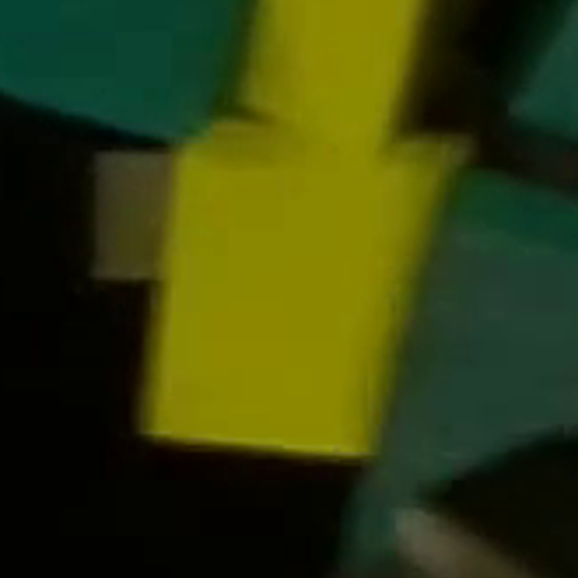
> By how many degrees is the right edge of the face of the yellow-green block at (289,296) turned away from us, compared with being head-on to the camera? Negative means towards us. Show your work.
Normal (right, down, forward): x=-0.29, y=0.43, z=-0.86
Result: -18
